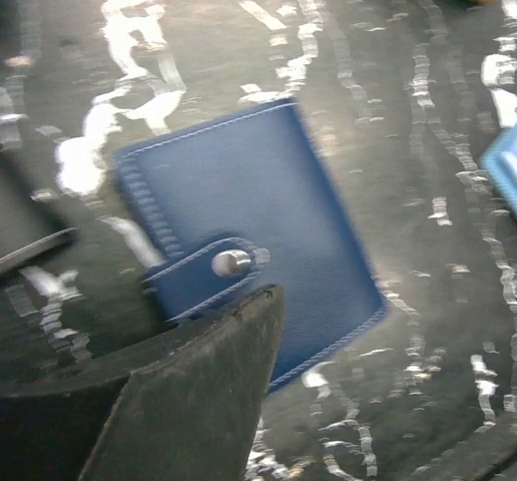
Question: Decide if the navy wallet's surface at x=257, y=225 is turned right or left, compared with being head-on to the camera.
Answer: Right

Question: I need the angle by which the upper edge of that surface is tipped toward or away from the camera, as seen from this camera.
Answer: Away from the camera by 5°

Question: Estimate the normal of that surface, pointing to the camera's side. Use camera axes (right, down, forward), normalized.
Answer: x=0.27, y=-0.06, z=-0.96

